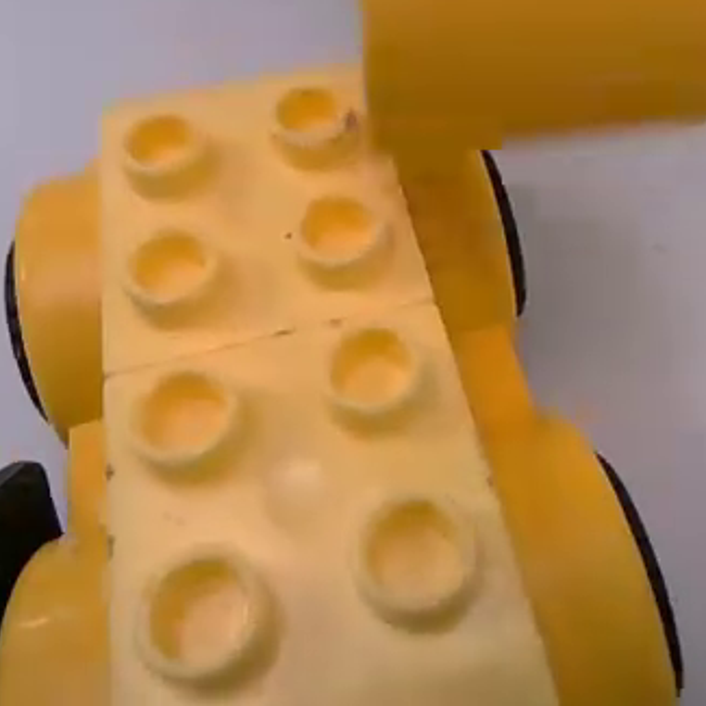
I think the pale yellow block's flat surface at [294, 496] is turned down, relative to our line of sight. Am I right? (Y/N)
N
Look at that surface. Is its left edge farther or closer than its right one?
Farther
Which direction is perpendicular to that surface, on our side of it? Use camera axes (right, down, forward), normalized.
[-0.10, -0.45, -0.89]
